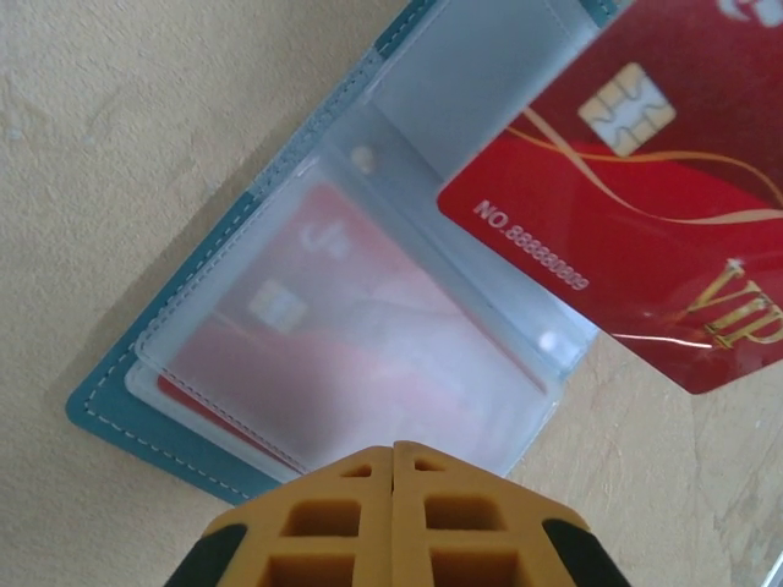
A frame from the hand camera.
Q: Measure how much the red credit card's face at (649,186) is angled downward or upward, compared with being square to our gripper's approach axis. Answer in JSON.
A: {"direction": "down", "degrees": 18}
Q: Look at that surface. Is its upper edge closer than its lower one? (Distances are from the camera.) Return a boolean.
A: true
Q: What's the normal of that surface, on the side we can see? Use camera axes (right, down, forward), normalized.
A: (-0.02, 0.69, -0.72)
